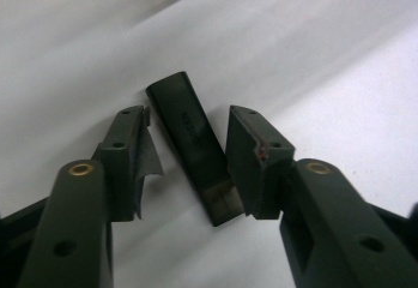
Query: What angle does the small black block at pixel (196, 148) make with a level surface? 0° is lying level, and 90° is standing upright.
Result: 4 deg
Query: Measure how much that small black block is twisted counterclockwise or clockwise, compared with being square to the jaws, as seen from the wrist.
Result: CCW by 26 deg
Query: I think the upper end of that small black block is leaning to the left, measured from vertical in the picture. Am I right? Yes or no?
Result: Yes
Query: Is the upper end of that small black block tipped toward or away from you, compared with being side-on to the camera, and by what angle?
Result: Toward by 1 deg
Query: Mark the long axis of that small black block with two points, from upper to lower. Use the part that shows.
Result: (163, 78) and (230, 220)
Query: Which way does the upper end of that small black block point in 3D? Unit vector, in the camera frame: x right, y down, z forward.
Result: (-0.42, -0.91, -0.03)
